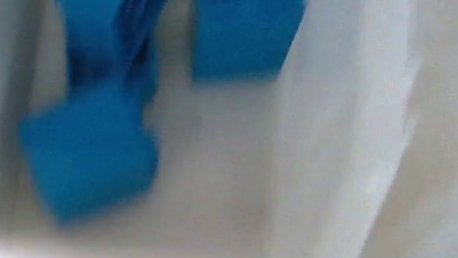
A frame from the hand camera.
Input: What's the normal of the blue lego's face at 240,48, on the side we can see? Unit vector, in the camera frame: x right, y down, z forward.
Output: (0.08, 0.91, -0.41)
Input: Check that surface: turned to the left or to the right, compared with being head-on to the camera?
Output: to the right
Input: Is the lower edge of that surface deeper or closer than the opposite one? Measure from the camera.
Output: deeper
